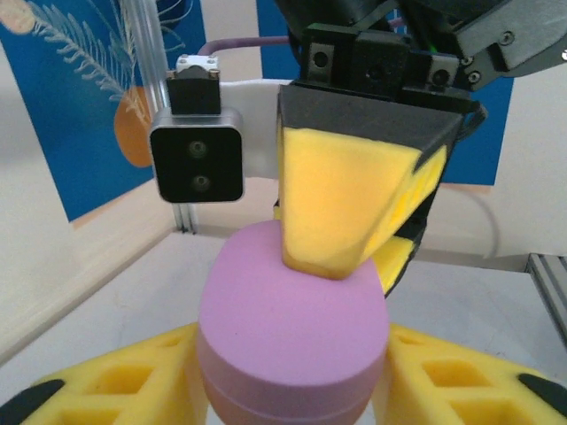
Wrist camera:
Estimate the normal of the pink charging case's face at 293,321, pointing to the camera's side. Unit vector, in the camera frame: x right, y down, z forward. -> x=0.10, y=-0.89, z=-0.44
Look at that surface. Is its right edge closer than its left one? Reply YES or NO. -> NO
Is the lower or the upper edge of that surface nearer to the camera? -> the lower edge
